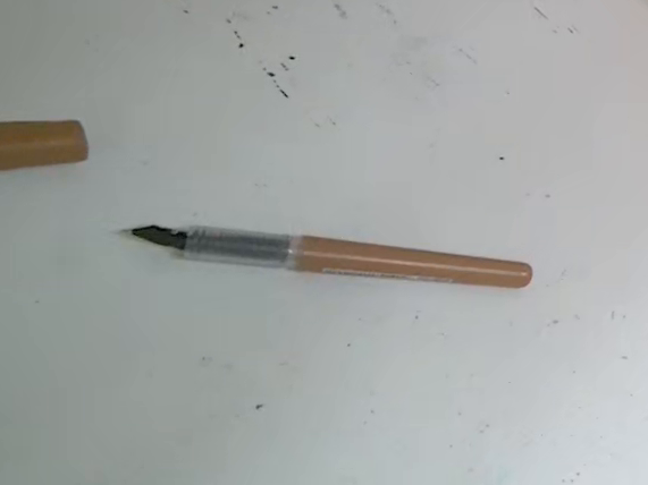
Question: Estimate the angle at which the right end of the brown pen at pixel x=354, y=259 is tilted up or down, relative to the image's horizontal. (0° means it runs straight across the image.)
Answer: down by 6 degrees

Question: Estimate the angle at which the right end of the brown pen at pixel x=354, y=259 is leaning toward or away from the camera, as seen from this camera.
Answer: away by 7 degrees

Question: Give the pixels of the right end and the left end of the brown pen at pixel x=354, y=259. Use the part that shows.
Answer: x=531, y=277 and x=128, y=235

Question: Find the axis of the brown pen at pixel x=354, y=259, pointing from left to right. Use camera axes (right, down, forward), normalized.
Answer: [0.98, 0.16, 0.09]

